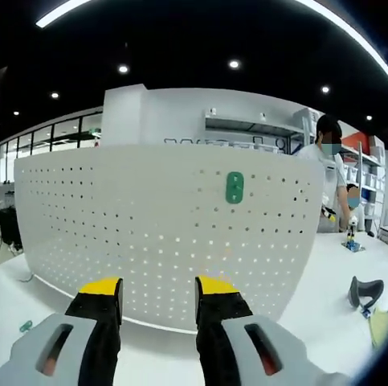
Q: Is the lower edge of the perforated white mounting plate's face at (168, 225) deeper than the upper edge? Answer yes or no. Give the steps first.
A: Normal (right, down, forward): [-0.06, 0.12, -0.99]
Result: yes
